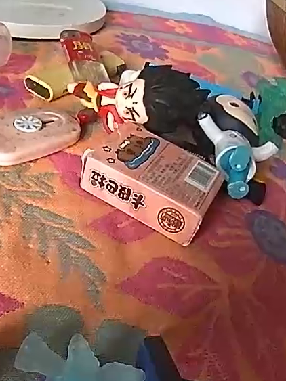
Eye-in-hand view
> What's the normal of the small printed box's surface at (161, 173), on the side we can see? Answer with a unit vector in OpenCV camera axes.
[0.27, -0.73, -0.63]
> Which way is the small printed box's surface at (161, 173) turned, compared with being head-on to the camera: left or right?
Right
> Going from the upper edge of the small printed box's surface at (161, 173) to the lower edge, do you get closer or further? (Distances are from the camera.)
Closer
